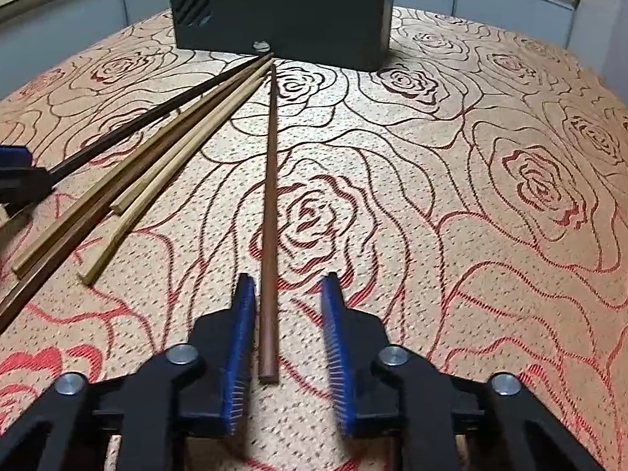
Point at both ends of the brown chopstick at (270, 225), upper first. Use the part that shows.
(274, 67) and (268, 384)
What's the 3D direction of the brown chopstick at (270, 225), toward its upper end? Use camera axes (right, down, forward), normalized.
[-0.07, -0.72, 0.69]
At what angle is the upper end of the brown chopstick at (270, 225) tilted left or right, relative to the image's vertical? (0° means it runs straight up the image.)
Right by 1°.
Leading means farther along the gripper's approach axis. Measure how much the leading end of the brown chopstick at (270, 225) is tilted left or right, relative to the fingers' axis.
Left by 1°.
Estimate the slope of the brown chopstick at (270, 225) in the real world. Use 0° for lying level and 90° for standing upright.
1°.
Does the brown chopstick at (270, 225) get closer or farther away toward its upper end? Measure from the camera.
Farther away.
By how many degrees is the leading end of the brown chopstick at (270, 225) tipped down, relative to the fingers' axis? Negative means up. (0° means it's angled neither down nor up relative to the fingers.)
-25
